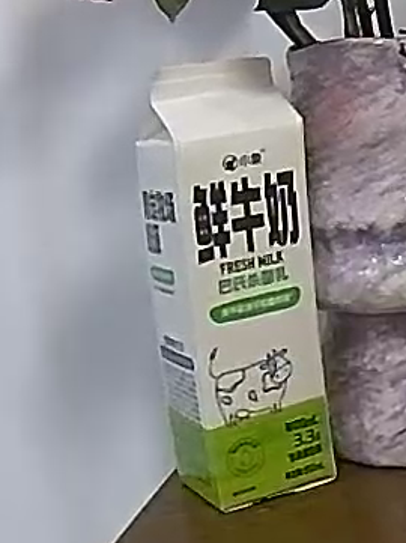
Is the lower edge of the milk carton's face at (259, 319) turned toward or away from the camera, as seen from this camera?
away from the camera
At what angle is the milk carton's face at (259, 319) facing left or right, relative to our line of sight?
right by 22 degrees
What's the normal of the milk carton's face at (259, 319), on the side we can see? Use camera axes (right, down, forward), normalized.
[0.33, 0.09, -0.94]
